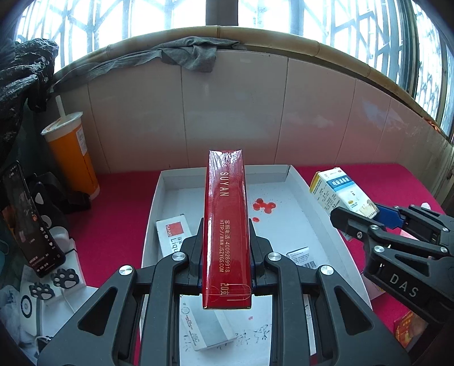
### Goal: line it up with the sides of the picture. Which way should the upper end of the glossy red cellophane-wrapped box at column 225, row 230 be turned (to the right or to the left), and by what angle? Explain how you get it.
Ends: upper column 224, row 150; lower column 226, row 309
Result: Turn it 1 deg right

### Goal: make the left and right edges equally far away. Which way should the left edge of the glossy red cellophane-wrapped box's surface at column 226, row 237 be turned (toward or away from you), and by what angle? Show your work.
Normal (right, down, forward): (0.11, -0.53, -0.84)
Result: Turn it 6 deg away from me

